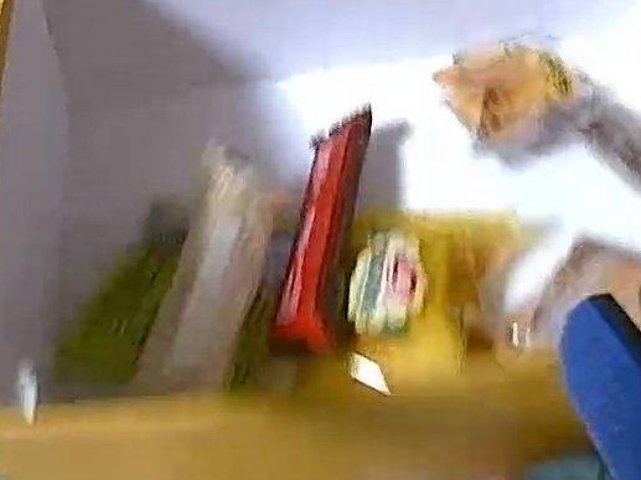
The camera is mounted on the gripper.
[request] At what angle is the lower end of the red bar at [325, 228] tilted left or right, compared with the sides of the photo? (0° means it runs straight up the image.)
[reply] 11° left.
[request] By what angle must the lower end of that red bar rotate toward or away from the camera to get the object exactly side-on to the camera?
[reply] Turn it 42° away from the camera.
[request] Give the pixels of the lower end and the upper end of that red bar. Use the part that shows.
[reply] [301, 351] and [347, 104]
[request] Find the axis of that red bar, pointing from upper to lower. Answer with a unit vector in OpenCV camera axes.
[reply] x=-0.14, y=0.76, z=-0.64
